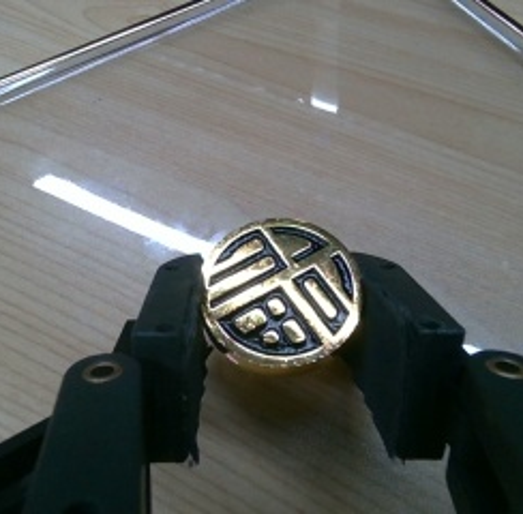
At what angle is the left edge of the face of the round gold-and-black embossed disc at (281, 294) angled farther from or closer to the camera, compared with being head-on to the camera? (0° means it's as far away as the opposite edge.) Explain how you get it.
Normal (right, down, forward): (-0.05, -0.47, -0.88)
Result: 1 degree farther.
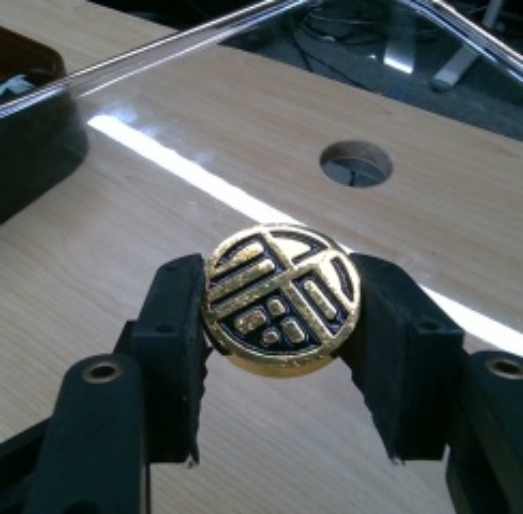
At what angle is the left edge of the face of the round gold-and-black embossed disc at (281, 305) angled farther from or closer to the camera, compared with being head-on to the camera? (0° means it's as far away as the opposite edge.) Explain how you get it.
Normal (right, down, forward): (-0.10, -0.55, -0.83)
Result: 4 degrees farther.
